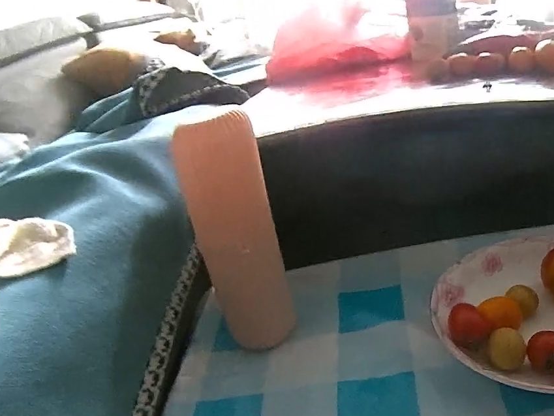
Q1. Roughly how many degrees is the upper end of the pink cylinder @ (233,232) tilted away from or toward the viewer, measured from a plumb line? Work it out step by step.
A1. Ends: upper (203,116); lower (272,346)
Axis, lower to upper (right, down, forward): x=-0.24, y=-0.90, z=-0.36
Up: x=-0.28, y=-0.88, z=-0.38
Result: away by 1°

